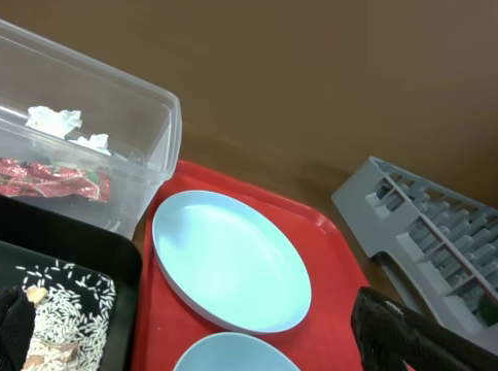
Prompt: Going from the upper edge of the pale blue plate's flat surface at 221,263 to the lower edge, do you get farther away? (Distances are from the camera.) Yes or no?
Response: No

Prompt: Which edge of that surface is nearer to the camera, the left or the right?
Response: Left

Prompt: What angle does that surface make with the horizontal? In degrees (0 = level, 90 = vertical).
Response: 1°

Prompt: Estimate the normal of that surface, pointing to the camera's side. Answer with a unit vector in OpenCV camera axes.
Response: (0.48, -0.75, -0.46)

